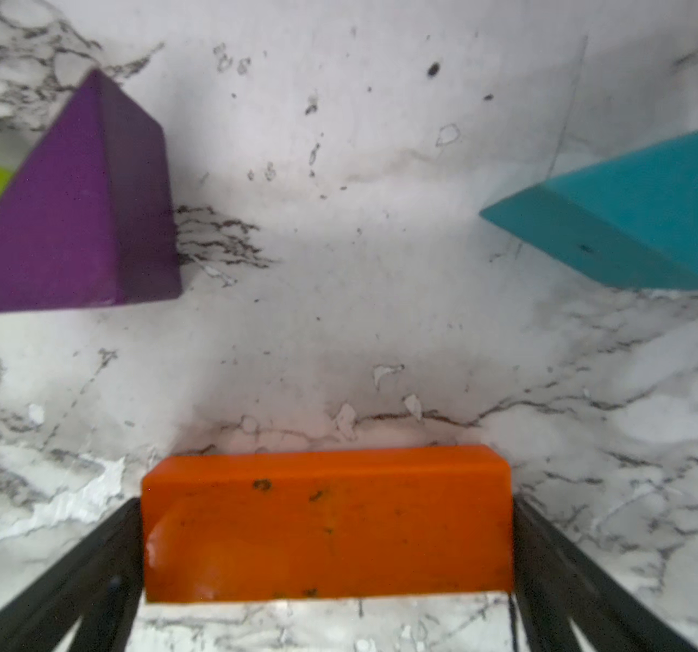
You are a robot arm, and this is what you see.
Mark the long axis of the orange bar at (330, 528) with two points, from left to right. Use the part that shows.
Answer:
(133, 543) and (521, 513)
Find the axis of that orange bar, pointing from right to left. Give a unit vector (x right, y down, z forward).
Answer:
x=-1.00, y=0.07, z=-0.04
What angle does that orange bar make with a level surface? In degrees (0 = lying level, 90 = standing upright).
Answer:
1 degree
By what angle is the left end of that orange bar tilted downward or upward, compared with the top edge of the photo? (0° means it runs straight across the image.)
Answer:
4 degrees down
